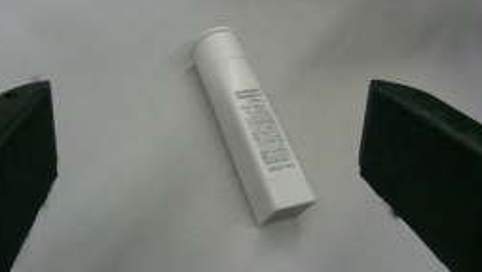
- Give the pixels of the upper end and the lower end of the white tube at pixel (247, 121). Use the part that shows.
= (208, 31) and (289, 218)
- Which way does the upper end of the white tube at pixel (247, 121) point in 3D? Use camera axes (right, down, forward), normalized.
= [-0.35, -0.86, 0.36]
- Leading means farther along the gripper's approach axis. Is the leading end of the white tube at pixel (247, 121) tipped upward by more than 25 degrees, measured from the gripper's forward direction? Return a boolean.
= True
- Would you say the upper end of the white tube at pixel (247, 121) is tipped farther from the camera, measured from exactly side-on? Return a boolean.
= True
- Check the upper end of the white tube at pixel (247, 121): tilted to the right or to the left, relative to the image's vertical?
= To the left
